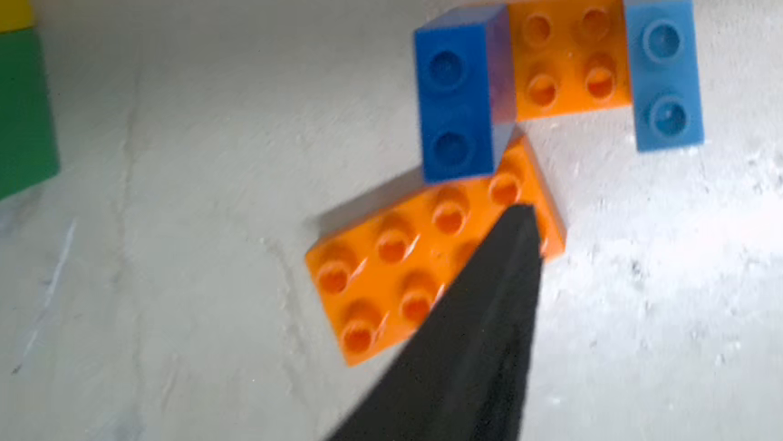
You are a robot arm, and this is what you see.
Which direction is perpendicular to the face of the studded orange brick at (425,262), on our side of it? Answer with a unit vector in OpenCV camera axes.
x=-0.29, y=0.35, z=-0.89
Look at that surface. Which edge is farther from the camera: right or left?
The left edge
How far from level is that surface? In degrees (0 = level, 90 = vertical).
1 degree
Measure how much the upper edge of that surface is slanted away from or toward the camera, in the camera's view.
Toward the camera by 24 degrees
